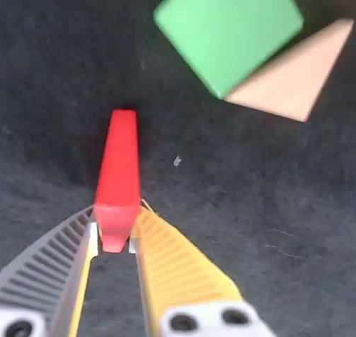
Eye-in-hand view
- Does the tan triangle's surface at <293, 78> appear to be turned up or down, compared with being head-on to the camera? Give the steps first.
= Normal (right, down, forward): [0.29, 0.44, -0.85]
Result: Down
